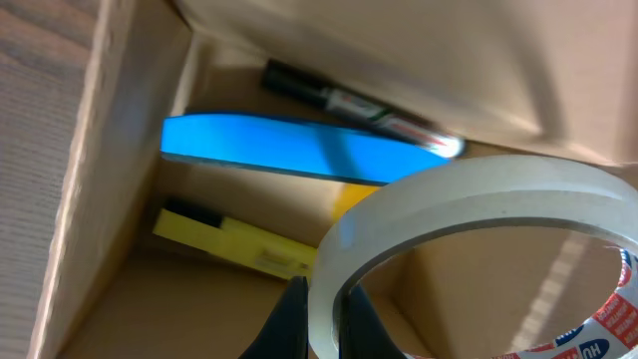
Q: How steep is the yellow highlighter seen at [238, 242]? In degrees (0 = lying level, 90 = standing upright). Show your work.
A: Ends: left [159, 214]; right [312, 268]
Axis, right to left (right, down, forward): x=-0.87, y=-0.39, z=-0.30
Up: x=0.19, y=0.28, z=-0.94
Result: 0°
